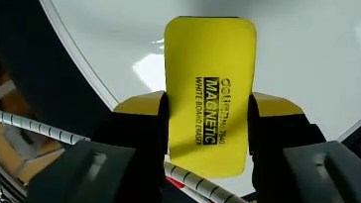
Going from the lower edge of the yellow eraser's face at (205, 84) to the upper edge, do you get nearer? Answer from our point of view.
Yes.
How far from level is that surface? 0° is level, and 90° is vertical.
13°.
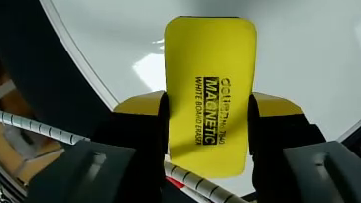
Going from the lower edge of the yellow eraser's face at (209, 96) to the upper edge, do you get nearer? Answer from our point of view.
Yes.
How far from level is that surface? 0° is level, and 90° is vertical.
8°.
